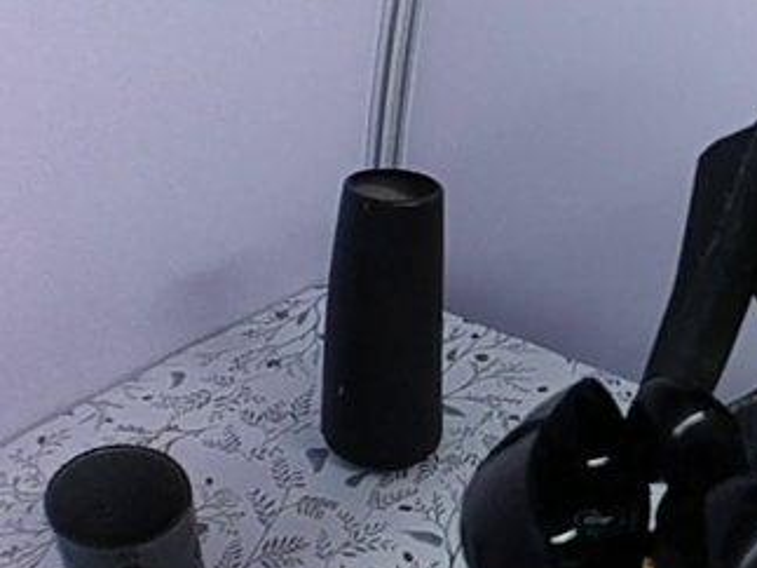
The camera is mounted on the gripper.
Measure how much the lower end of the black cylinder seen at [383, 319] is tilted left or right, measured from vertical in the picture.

left by 4 deg

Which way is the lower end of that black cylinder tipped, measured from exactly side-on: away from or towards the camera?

away from the camera

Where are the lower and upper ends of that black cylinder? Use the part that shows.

[376, 468] and [398, 171]

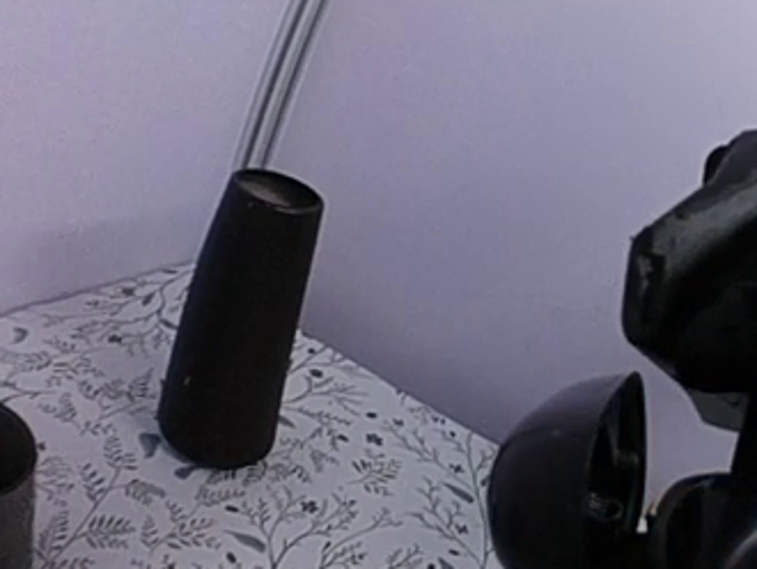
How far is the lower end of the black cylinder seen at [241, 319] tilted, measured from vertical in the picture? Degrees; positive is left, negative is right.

12

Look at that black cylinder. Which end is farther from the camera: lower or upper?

the lower end

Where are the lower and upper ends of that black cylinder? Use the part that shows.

[214, 469] and [277, 172]

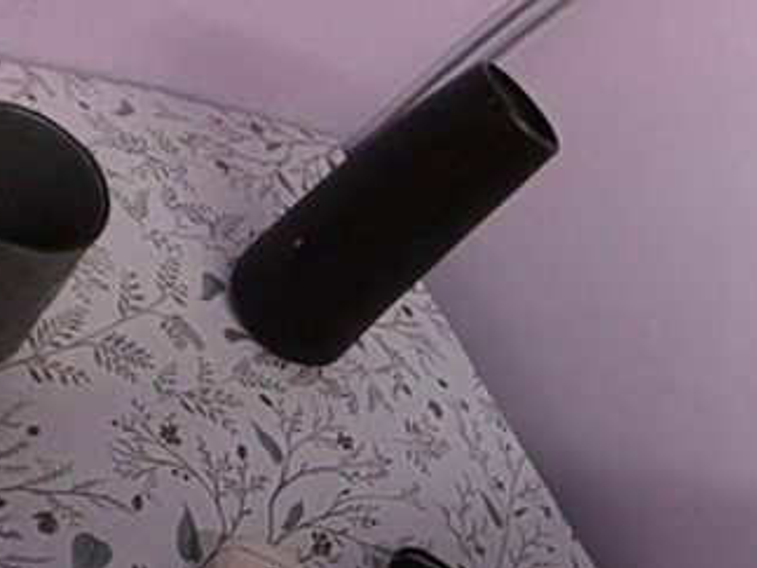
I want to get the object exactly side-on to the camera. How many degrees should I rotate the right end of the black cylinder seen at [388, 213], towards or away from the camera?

turn it away from the camera by 19 deg

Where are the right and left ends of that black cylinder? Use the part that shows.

[526, 94] and [259, 342]

